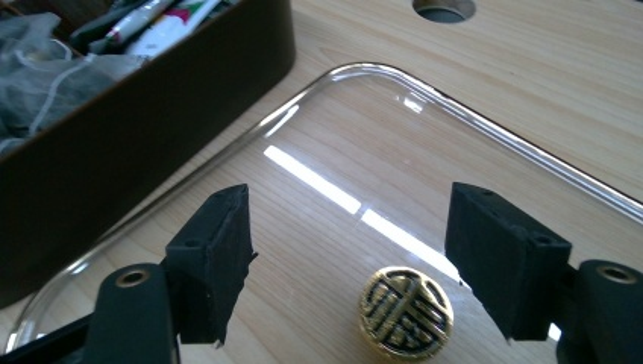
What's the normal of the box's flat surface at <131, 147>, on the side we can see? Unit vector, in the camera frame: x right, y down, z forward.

(0.80, 0.50, -0.34)

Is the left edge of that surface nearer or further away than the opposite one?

nearer

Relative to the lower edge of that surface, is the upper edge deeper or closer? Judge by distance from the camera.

closer

